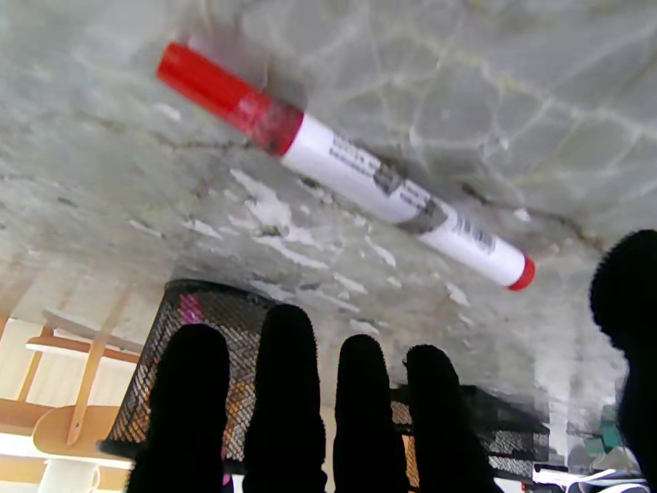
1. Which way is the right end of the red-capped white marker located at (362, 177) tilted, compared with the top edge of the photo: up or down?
down
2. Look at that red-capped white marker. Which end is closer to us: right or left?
the left end
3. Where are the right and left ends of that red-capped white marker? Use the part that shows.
(529, 284) and (165, 50)
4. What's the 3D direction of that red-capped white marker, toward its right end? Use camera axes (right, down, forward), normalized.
x=0.83, y=0.43, z=0.35
